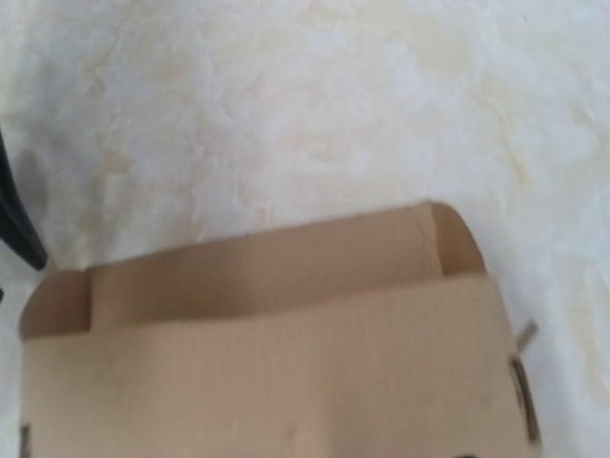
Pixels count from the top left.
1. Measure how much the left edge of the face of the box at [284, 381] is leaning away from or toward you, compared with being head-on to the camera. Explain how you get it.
Normal (right, down, forward): [-0.07, -0.40, -0.91]
Result: away by 7 degrees
